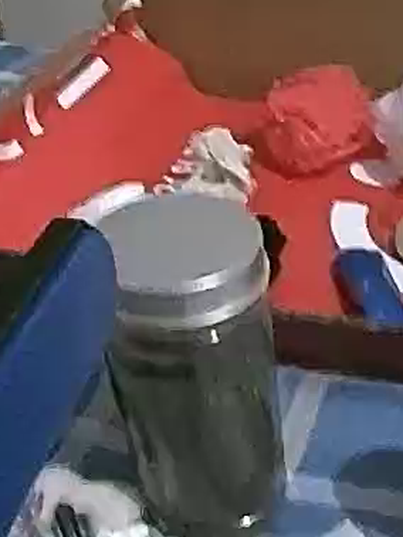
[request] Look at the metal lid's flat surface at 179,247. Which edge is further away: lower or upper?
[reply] the upper edge
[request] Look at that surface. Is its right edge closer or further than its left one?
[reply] closer
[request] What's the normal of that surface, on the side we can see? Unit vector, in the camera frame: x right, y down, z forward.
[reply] (-0.10, -0.81, -0.57)
